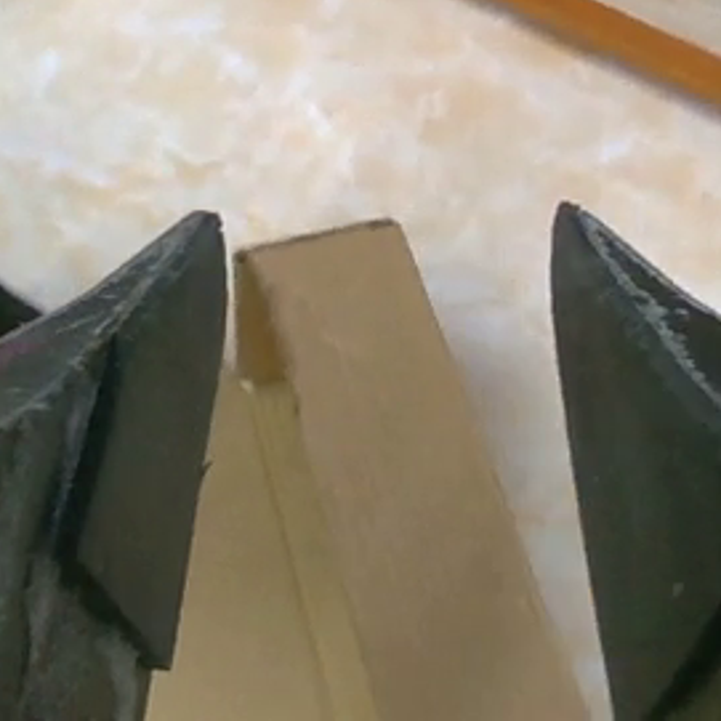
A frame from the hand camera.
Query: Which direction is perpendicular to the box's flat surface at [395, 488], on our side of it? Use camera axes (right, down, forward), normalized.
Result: (0.21, -0.43, -0.88)
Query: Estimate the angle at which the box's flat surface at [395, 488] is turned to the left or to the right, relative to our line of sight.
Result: to the right by 15 degrees
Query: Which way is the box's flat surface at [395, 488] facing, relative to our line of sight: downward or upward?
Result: upward
